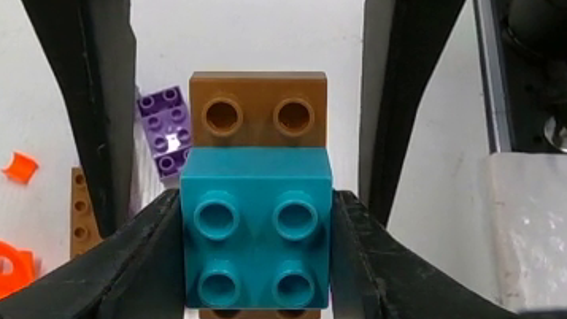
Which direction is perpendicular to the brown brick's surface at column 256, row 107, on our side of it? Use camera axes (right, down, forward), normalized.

(0.01, 0.25, -0.97)

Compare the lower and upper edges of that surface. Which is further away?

Lower

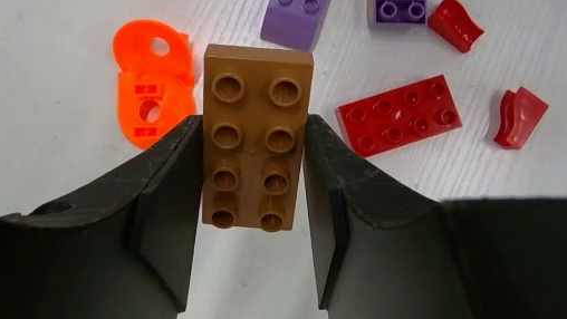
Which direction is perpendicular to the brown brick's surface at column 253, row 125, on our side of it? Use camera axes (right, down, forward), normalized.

(0.03, 0.55, -0.84)

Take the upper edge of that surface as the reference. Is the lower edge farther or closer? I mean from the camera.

Farther

